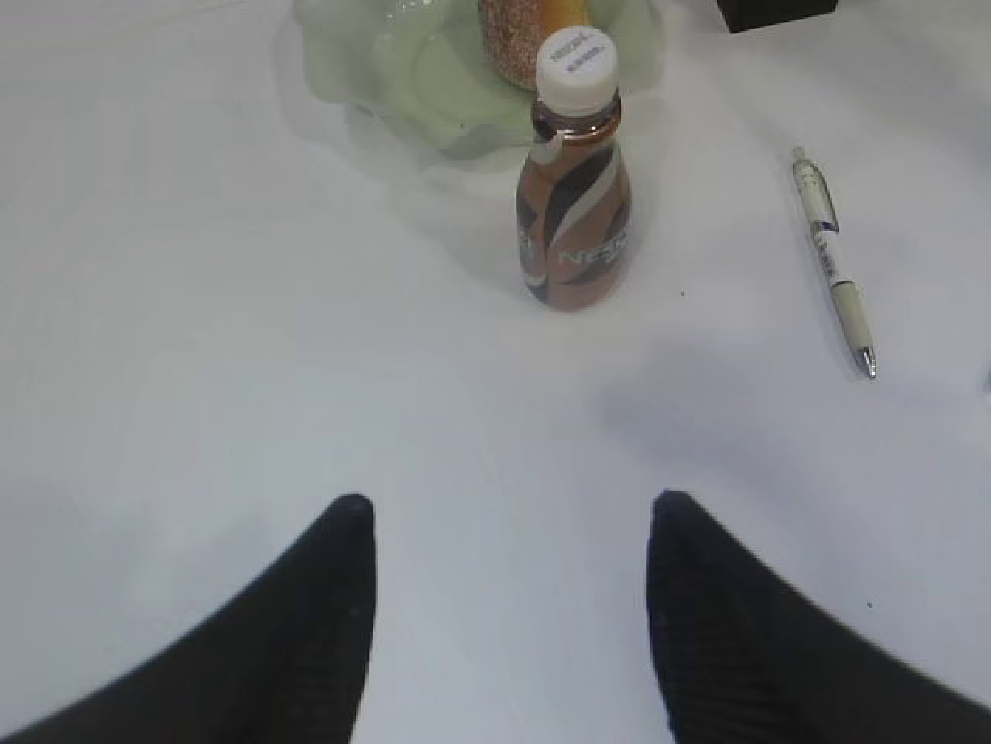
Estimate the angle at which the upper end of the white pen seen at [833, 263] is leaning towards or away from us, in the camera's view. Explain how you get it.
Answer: Ends: upper [798, 147]; lower [869, 379]
Axis, lower to upper (right, down, forward): (-0.07, -0.92, 0.39)
Result: away by 27°
